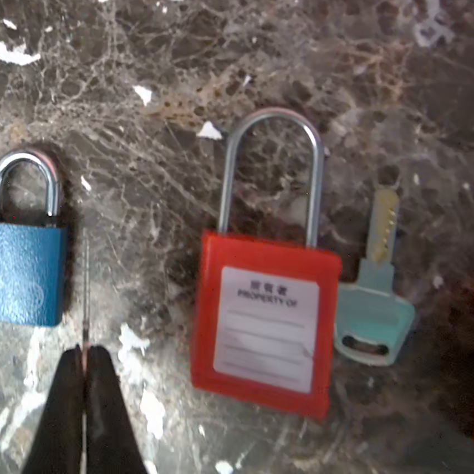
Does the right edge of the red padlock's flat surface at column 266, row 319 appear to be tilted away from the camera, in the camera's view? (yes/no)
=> Yes.
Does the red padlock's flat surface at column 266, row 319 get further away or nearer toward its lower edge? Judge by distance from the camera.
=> Further away.
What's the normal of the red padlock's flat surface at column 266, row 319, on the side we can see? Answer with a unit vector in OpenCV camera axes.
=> (0.13, 0.13, -0.98)
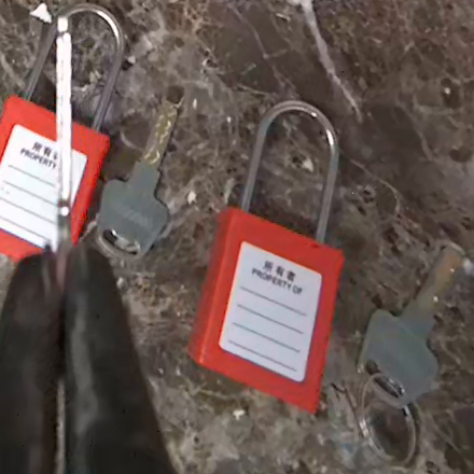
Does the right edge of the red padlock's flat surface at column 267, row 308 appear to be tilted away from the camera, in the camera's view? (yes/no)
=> Yes.
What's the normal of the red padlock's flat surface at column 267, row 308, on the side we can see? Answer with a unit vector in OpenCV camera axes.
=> (0.23, 0.01, -0.97)
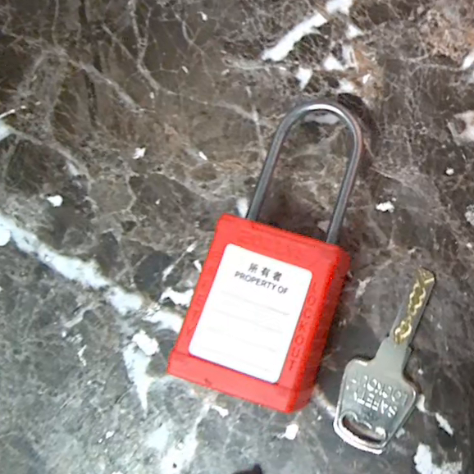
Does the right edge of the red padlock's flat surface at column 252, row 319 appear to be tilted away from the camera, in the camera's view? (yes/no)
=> No.
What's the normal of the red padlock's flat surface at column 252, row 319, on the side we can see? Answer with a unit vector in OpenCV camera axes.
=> (-0.36, -0.16, -0.92)
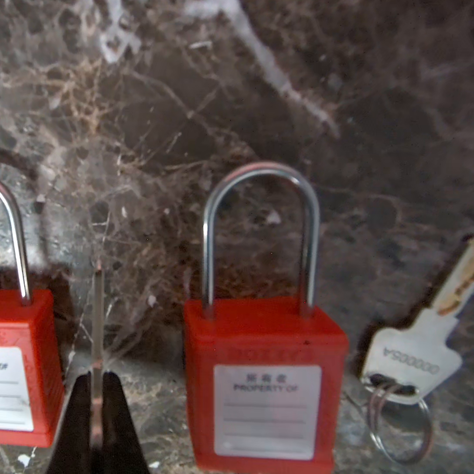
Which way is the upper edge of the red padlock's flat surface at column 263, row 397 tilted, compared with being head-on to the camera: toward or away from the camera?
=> Toward.
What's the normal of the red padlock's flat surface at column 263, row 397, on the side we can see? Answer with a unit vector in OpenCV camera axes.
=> (0.27, 0.31, -0.91)
